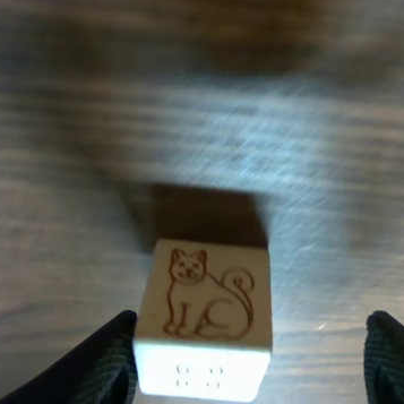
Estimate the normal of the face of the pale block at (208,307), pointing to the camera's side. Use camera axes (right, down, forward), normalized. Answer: [0.02, -0.67, -0.74]
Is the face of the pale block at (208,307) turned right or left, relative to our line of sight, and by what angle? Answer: right by 2 degrees
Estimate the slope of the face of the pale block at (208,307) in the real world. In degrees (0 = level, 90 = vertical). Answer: 85 degrees
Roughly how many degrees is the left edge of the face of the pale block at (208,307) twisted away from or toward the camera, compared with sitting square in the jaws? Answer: toward the camera by 6 degrees
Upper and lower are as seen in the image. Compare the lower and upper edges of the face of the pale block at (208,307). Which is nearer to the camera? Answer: the lower edge
